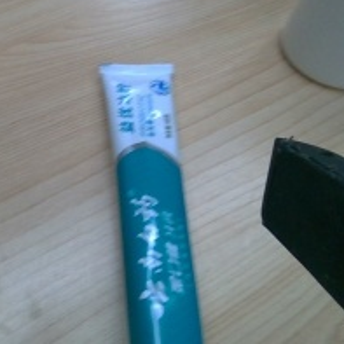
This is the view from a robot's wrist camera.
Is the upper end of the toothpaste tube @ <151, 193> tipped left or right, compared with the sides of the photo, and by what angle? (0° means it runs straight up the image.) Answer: left by 7°
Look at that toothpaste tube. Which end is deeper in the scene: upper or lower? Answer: the upper end
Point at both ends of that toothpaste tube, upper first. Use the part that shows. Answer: <135, 60> and <169, 343>
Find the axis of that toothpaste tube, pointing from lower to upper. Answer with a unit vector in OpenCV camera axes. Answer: (-0.12, -0.86, 0.49)
